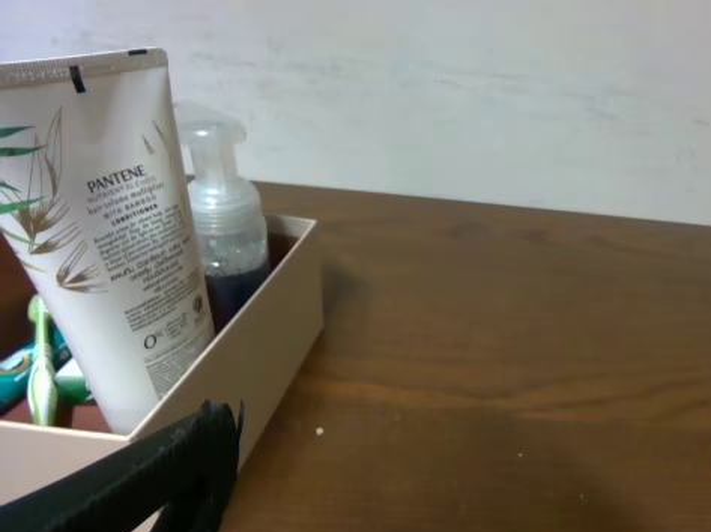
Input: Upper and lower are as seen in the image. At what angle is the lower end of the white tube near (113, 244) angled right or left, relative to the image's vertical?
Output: 16° right.
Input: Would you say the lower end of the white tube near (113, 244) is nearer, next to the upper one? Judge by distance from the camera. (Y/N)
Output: N
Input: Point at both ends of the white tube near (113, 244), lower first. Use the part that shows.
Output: (164, 421) and (56, 42)
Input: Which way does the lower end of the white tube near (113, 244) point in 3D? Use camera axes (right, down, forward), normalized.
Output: x=0.06, y=0.92, z=0.40
